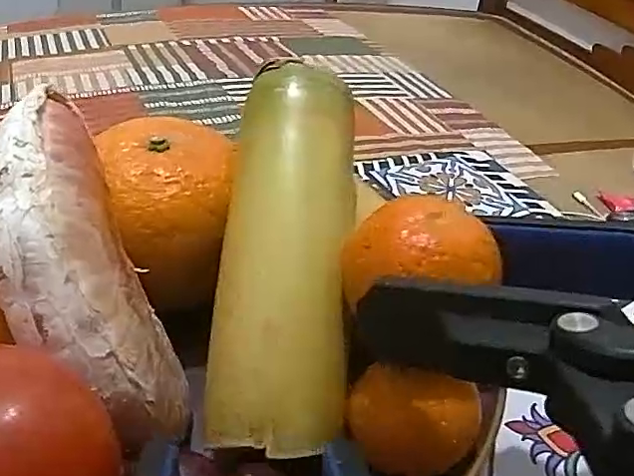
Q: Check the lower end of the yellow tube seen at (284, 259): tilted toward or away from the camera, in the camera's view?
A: Toward
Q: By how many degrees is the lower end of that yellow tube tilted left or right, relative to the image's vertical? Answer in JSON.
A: {"direction": "left", "degrees": 6}
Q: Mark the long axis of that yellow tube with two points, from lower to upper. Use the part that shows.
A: (263, 456) and (303, 62)
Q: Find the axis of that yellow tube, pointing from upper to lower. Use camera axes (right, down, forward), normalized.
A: [-0.07, 0.90, -0.43]
